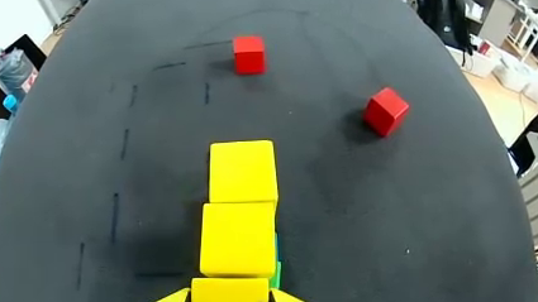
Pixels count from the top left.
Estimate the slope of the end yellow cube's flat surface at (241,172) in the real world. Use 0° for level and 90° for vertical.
2 deg
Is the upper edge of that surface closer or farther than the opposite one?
Farther
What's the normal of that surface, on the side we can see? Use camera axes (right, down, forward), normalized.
(0.06, -0.50, -0.86)
